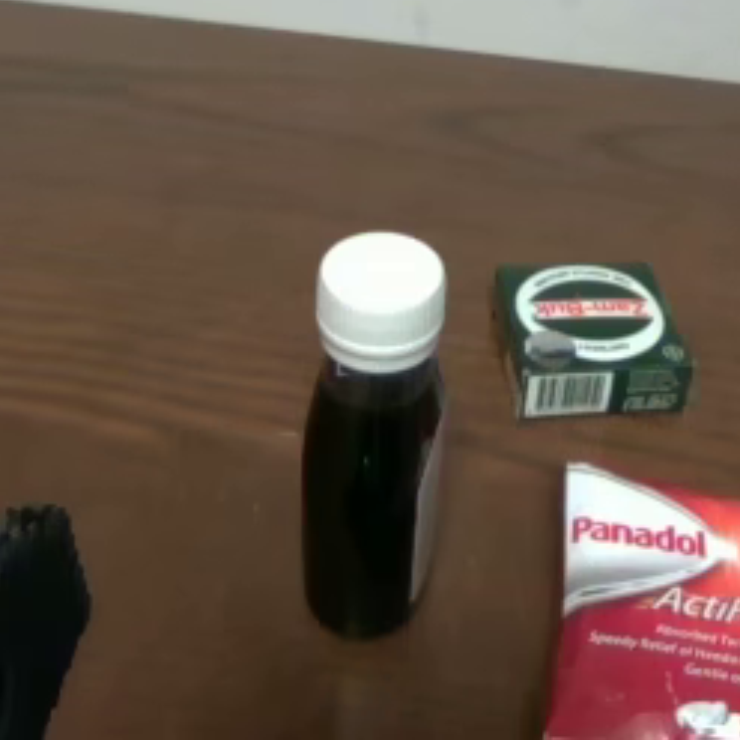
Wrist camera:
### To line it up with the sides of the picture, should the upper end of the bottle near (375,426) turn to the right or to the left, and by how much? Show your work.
Ends: upper (387,233); lower (362,637)
Result: turn it 4 deg to the left

